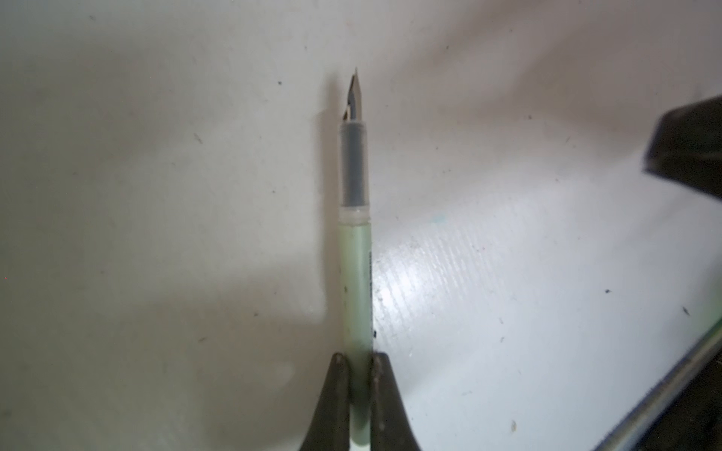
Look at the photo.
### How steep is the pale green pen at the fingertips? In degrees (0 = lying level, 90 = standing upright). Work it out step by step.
Ends: upper (350, 70); lower (361, 445)
Axis, lower to upper (right, down, forward): (-0.03, -1.00, 0.00)
Up: (0.26, 0.06, -0.96)
Result: 4 deg

